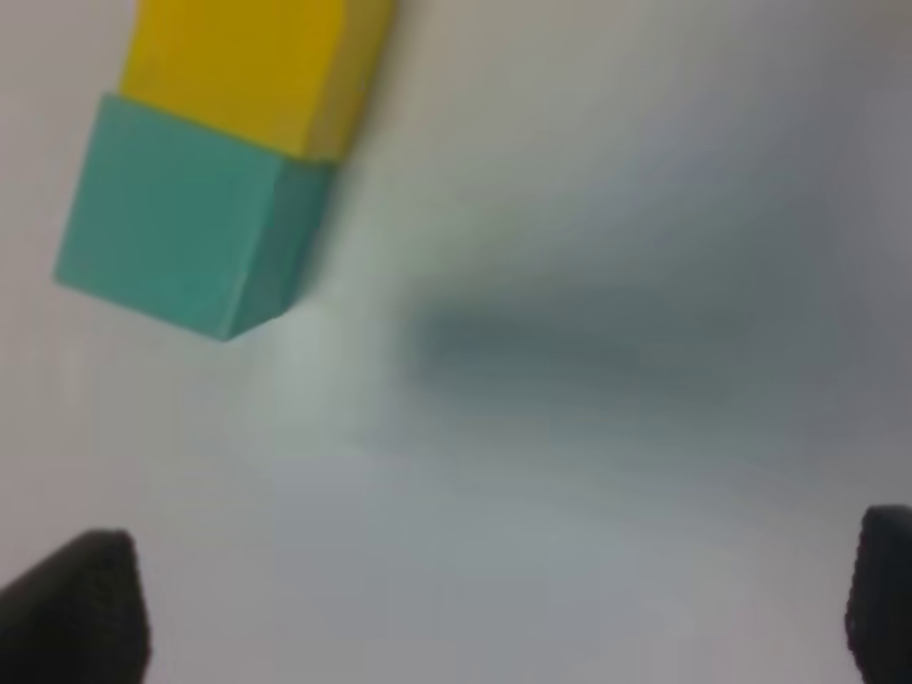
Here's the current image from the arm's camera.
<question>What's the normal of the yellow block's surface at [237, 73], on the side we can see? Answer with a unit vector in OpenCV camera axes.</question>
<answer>[-0.07, 0.10, -0.99]</answer>
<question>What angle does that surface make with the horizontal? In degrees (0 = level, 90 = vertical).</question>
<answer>2°</answer>
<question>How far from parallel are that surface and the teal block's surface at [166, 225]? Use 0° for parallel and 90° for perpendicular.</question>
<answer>3°</answer>
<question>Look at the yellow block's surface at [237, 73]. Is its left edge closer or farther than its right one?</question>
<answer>farther</answer>
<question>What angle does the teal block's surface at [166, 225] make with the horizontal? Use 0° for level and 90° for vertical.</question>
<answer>1°</answer>
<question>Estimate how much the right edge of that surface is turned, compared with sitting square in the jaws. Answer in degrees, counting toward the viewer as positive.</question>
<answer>8</answer>
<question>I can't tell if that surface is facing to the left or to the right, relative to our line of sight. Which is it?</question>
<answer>left</answer>
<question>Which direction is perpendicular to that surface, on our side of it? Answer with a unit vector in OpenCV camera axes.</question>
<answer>[-0.11, 0.14, -0.98]</answer>
